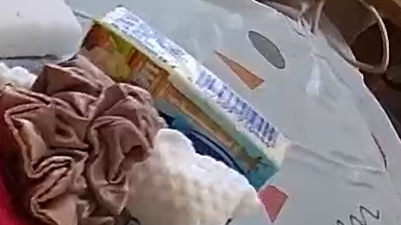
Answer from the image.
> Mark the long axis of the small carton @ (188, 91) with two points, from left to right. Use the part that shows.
(93, 18) and (276, 173)
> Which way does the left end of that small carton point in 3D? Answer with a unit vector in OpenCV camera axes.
x=-0.78, y=-0.63, z=0.01
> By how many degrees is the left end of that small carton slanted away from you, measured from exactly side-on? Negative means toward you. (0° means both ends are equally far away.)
3
